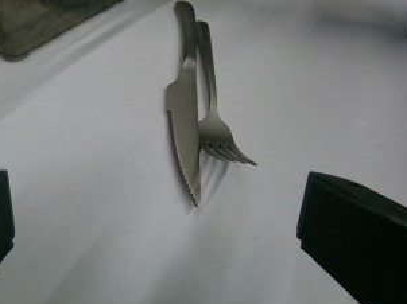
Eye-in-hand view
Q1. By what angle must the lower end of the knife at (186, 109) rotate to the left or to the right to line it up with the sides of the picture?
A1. Turn it 1° right

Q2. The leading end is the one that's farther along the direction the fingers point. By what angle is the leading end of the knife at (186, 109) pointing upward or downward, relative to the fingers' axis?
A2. 35° up

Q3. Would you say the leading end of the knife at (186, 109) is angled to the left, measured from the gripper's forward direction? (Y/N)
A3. N

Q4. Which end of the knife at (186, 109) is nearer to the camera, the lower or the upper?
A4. Lower

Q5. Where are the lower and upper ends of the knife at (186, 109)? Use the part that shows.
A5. (185, 206) and (187, 0)

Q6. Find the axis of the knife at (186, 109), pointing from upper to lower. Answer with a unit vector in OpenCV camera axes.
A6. (0.03, 0.77, -0.64)

